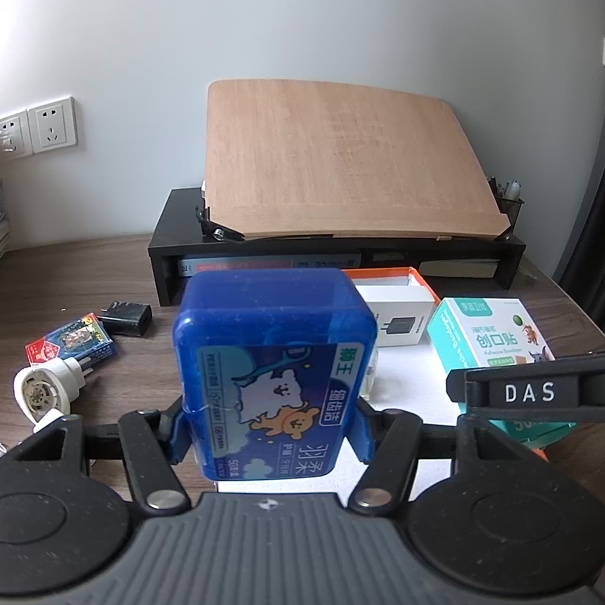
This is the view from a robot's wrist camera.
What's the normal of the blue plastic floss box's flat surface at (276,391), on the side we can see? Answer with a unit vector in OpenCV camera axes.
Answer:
(0.17, 0.51, -0.84)
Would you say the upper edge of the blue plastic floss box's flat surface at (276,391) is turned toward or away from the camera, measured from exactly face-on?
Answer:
Toward
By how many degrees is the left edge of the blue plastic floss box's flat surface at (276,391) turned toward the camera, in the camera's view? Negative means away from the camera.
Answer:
8
